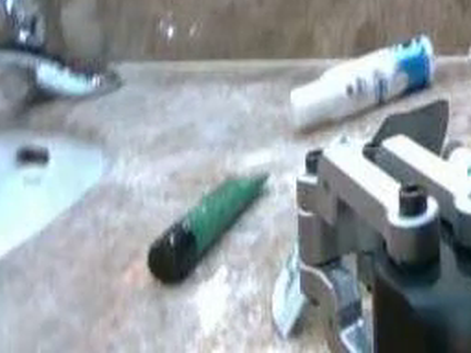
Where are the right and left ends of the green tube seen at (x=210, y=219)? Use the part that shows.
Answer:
(x=262, y=170) and (x=152, y=273)
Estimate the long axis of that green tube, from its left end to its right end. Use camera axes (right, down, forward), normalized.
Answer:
(0.54, -0.37, 0.76)
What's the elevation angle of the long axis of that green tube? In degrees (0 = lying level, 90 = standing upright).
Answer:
85 deg
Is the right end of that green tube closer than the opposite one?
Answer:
no
